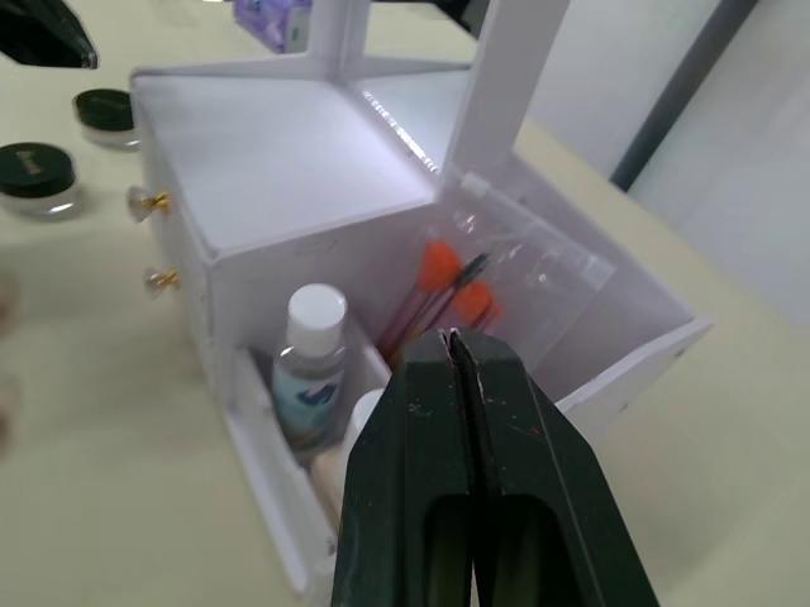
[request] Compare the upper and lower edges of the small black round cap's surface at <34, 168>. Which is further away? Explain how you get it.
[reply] Normal (right, down, forward): (0.26, -0.63, -0.74)
Result: The upper edge.
